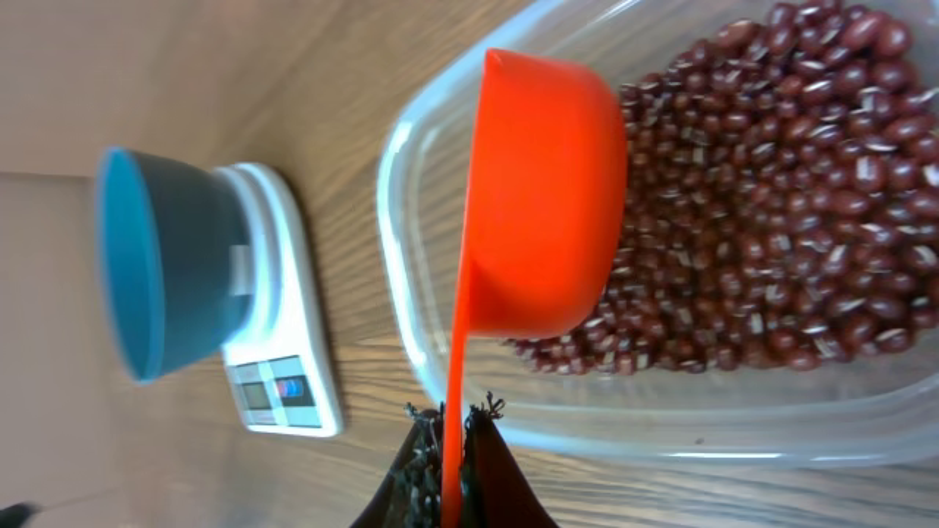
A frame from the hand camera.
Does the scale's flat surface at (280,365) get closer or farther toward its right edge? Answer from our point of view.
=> closer
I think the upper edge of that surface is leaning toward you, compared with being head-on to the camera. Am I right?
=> yes
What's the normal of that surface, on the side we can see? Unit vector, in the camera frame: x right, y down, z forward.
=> x=-0.64, y=0.17, z=-0.74
